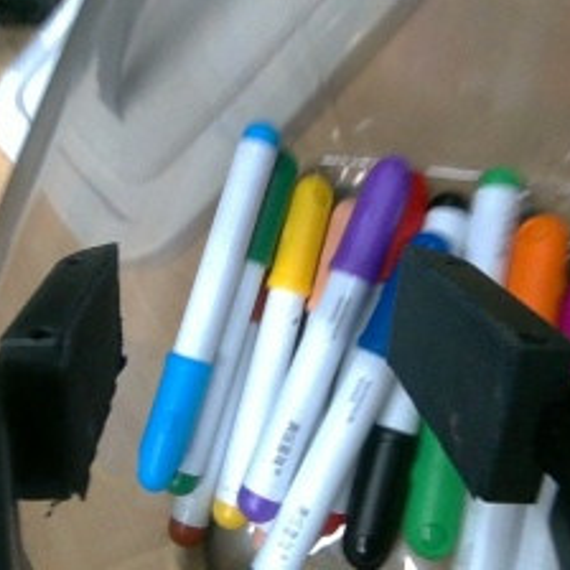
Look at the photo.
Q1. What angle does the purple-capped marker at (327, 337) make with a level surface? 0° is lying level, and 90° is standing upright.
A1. 4°

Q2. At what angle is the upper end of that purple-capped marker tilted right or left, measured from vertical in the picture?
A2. 22° right

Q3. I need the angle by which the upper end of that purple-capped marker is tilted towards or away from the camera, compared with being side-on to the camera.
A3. 2° away

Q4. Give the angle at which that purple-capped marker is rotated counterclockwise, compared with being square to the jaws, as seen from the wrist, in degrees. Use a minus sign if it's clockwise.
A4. -24

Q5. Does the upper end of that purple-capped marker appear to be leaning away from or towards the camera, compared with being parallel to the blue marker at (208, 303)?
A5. Towards

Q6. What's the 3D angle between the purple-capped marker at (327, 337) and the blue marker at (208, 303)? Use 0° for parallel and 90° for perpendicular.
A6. 11°

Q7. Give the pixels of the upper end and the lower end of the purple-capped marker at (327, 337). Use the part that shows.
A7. (400, 158) and (251, 519)

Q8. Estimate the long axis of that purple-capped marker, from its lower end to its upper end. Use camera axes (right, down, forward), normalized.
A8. (0.38, -0.92, 0.08)

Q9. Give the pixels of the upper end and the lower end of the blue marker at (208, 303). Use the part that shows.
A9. (263, 124) and (150, 490)

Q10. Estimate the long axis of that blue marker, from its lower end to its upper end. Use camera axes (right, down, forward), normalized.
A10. (0.26, -0.94, 0.24)

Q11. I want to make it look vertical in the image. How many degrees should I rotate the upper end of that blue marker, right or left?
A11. Turn it 17° left

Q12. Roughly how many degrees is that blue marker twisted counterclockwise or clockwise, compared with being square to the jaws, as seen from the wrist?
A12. 20° clockwise

